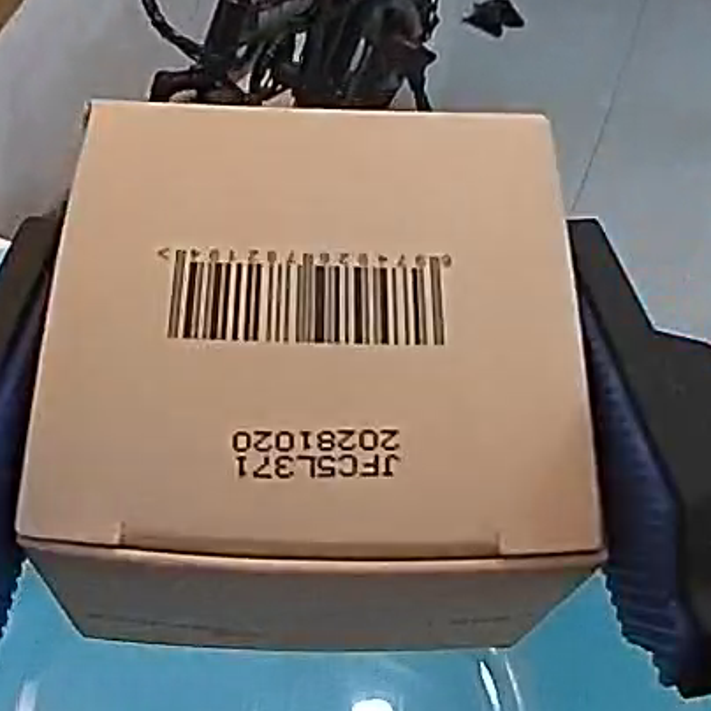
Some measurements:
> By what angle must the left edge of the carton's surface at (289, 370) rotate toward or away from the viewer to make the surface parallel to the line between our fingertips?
turn it away from the viewer by 1 degree
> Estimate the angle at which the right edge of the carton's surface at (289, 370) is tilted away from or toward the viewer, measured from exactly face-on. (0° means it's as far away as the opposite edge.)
away from the viewer by 1 degree
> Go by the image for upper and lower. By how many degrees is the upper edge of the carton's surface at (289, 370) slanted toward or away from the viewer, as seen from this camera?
away from the viewer by 24 degrees
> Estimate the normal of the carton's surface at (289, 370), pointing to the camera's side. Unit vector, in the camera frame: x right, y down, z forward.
[0.06, -0.41, -0.91]
